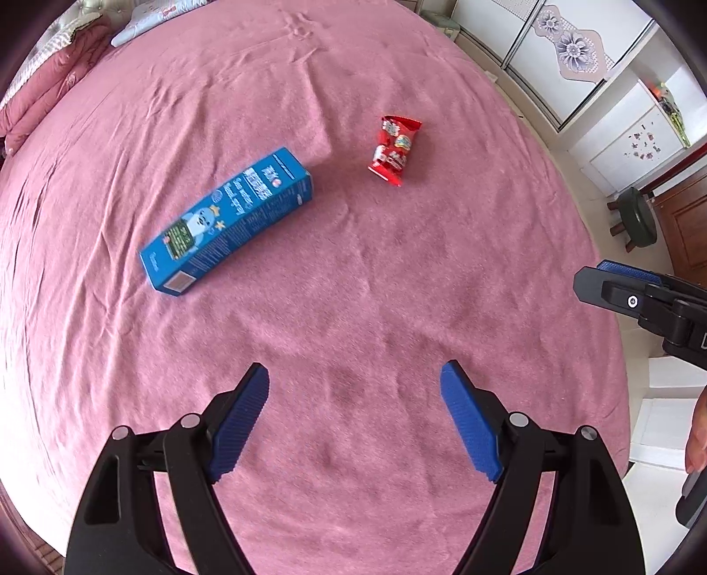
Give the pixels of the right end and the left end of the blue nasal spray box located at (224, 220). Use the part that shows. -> (305, 167) and (151, 283)
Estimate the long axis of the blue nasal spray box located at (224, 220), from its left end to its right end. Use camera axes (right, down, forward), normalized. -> [0.79, -0.59, 0.17]
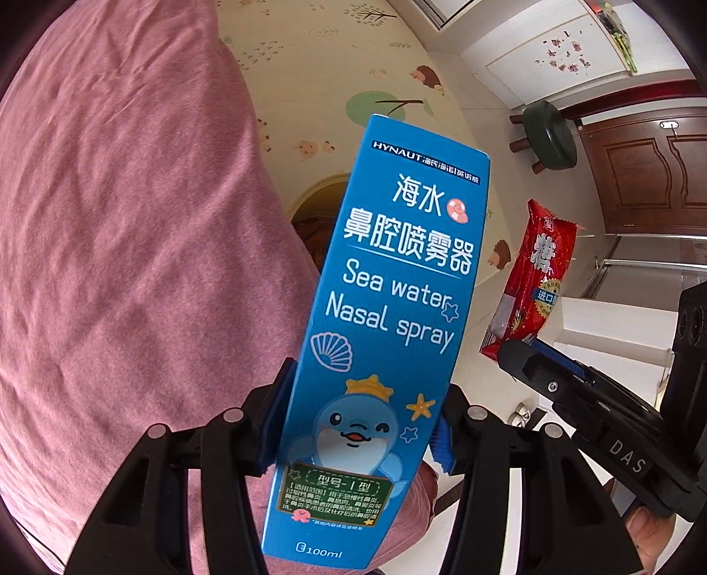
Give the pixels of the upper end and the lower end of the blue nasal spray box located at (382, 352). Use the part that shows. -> (434, 125) and (309, 569)
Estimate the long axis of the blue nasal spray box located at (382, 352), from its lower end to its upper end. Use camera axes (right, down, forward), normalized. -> [0.26, -0.96, 0.07]
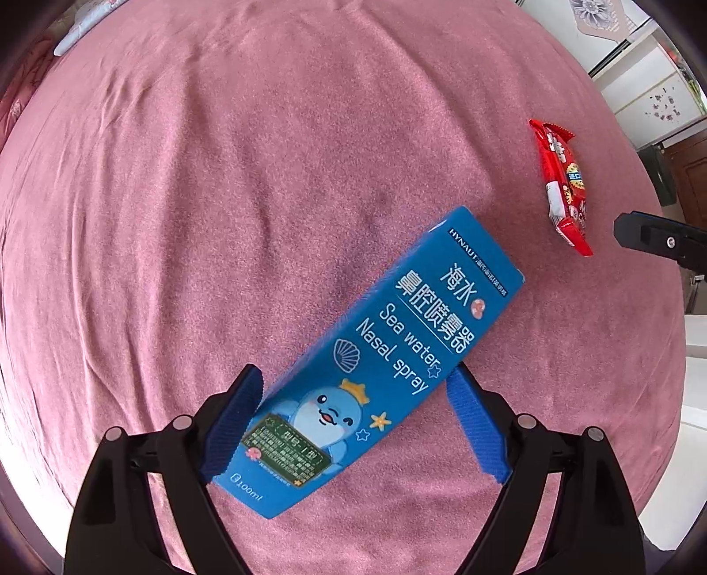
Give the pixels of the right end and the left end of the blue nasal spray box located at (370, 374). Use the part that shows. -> (496, 233) and (230, 497)
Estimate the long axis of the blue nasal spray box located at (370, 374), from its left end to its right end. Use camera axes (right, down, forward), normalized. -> [0.70, -0.71, 0.06]
